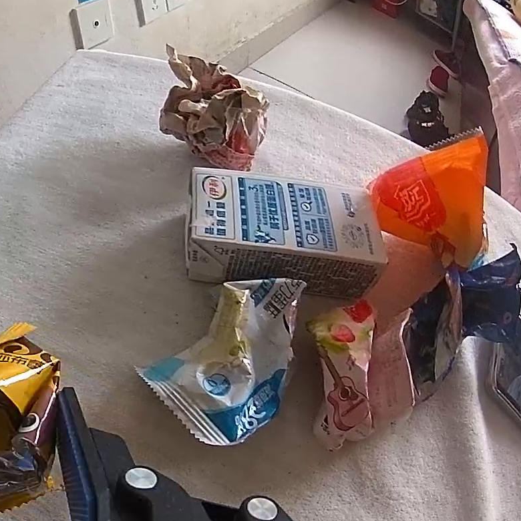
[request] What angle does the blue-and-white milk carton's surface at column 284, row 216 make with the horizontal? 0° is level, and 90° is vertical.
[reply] 3 deg
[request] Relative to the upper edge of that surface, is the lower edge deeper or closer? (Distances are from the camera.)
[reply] closer
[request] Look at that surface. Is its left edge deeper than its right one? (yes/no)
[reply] no
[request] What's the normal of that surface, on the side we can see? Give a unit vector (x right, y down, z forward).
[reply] x=0.21, y=-0.54, z=-0.81
